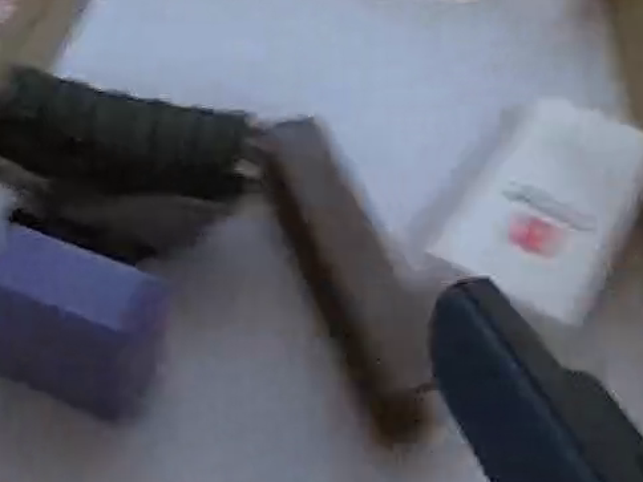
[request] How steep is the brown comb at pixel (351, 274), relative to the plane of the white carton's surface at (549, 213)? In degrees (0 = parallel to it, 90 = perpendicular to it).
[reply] 7 degrees
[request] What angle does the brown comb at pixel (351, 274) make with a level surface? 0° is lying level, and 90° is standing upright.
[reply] 8 degrees
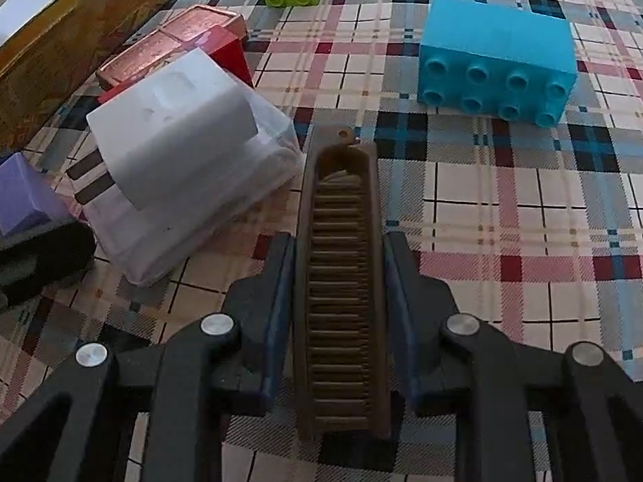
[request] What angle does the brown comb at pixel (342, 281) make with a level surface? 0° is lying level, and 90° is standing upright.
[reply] 2 degrees
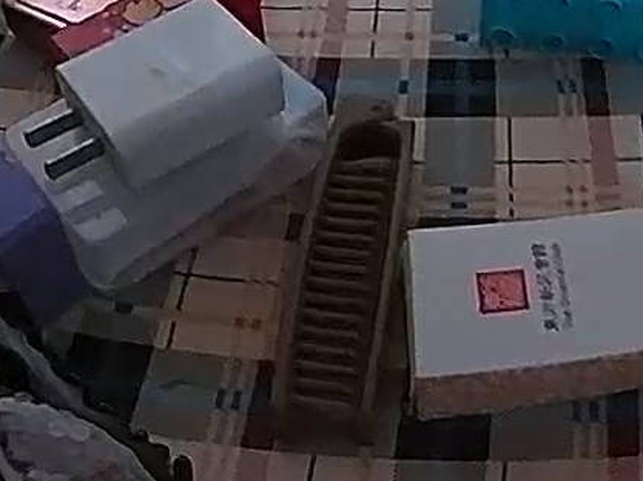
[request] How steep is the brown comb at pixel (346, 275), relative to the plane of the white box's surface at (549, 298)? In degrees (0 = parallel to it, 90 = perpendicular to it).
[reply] 3 degrees
